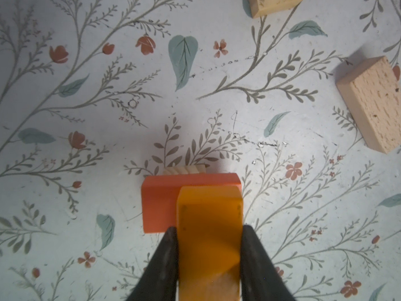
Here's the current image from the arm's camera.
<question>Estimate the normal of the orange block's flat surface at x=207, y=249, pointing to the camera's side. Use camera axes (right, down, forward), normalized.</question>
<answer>(-0.04, 0.20, -0.98)</answer>
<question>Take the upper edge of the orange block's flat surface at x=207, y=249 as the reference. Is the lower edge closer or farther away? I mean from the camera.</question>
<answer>farther away</answer>
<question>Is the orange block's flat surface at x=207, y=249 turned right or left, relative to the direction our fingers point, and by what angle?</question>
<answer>right by 1°</answer>
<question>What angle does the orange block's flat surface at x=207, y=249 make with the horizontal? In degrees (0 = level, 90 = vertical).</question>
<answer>6°</answer>
